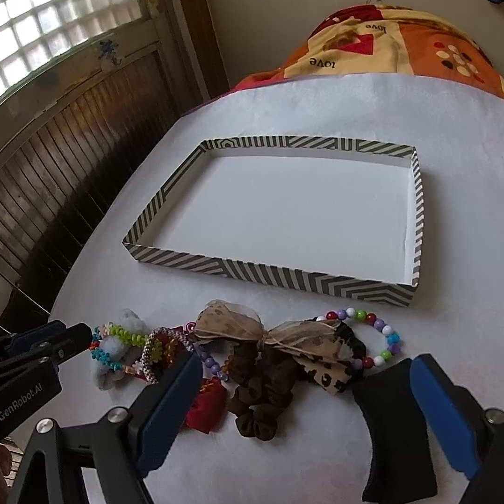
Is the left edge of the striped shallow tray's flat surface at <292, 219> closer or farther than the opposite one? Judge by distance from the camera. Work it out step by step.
Normal (right, down, forward): x=-0.25, y=-0.62, z=-0.75
Result: farther

